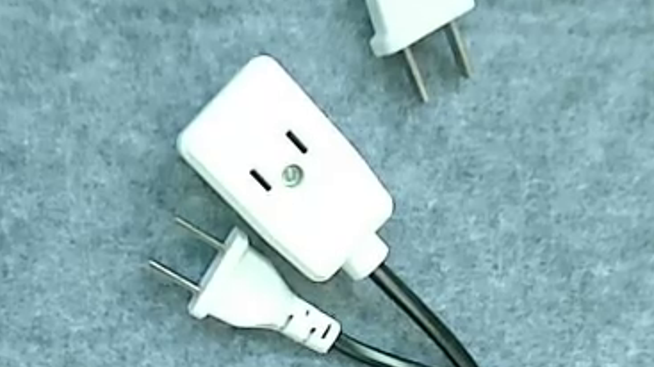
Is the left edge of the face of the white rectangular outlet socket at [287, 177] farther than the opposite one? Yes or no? no
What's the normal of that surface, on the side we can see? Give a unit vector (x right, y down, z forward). [0.27, 0.06, -0.96]
